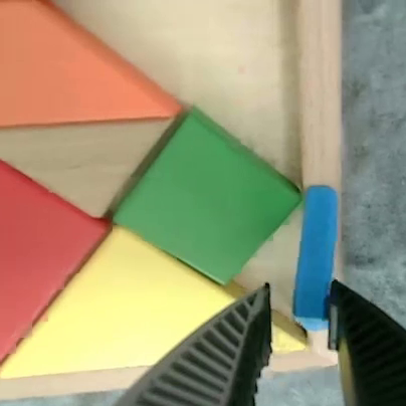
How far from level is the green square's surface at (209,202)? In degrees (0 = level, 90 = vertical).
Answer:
1 deg
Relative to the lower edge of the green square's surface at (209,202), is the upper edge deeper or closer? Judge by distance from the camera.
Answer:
closer
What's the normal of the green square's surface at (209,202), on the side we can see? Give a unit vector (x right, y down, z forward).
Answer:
x=-0.02, y=0.46, z=-0.89
